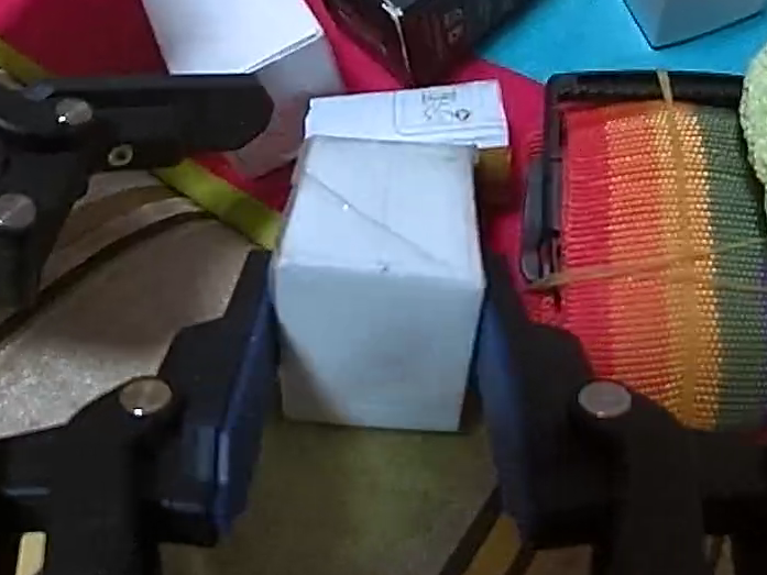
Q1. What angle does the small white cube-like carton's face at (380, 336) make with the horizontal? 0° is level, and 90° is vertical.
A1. 52°

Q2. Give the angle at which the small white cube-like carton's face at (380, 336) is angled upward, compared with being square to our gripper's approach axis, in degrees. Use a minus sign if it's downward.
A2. -7

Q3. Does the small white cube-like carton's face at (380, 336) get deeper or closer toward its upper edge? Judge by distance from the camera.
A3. closer

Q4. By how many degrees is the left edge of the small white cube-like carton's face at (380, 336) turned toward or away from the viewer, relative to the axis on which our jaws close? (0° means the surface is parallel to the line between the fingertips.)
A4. 5° away

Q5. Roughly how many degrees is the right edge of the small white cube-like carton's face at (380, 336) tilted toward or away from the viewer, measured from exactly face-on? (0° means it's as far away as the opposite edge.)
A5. 7° toward

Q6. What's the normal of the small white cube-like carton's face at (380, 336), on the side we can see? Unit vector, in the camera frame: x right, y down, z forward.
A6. (-0.08, 0.61, -0.78)

